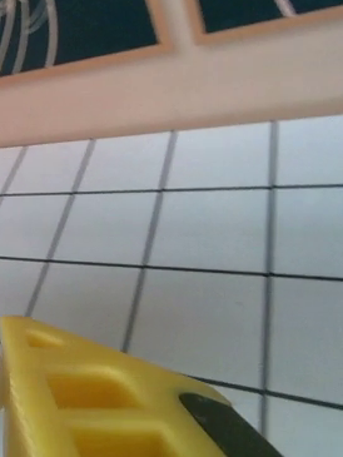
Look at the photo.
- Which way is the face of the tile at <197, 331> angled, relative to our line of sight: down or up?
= up
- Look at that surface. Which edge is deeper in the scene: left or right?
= the left edge
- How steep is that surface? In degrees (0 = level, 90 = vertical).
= 0 deg
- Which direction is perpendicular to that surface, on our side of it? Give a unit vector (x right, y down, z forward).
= (-0.20, -0.65, -0.73)
